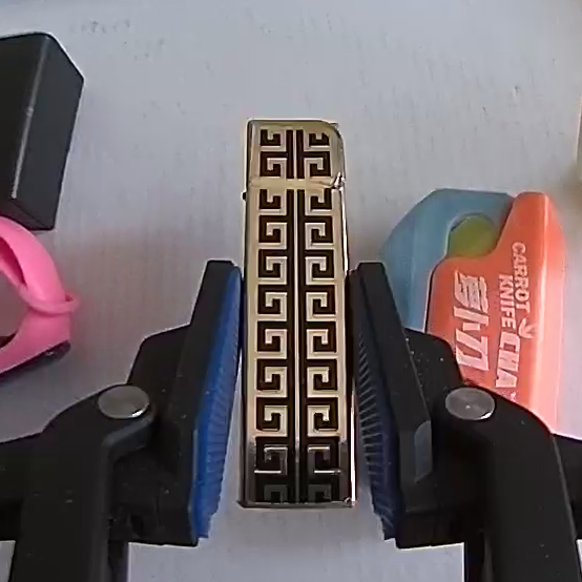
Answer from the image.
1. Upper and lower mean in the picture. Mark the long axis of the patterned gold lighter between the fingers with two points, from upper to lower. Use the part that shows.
<294, 121> and <295, 507>
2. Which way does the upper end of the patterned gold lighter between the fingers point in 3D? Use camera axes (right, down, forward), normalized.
(0.00, -0.94, 0.34)
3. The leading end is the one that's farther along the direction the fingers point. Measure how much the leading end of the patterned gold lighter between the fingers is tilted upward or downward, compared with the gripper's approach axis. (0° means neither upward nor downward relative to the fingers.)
39° up.
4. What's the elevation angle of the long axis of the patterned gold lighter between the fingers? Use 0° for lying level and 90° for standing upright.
4°.
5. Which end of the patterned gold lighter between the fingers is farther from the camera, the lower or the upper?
Upper.
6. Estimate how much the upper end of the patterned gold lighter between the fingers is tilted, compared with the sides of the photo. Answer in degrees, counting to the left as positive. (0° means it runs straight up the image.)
0
